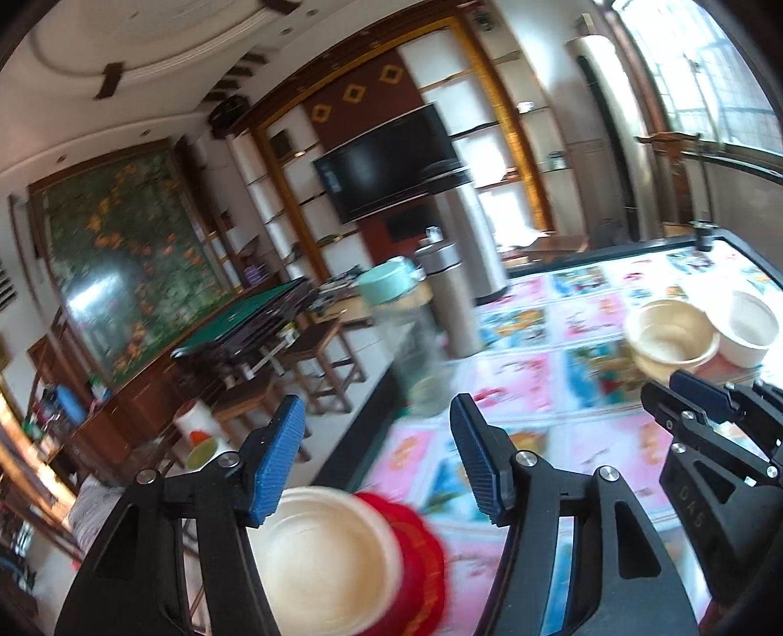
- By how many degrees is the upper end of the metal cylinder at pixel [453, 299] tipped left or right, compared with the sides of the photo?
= 17° left
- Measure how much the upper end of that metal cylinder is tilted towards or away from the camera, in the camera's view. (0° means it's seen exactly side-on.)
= 23° towards the camera
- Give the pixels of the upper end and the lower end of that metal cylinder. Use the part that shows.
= [435, 243] and [469, 355]
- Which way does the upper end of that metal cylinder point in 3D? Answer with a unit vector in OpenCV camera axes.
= x=-0.34, y=-0.86, z=-0.37
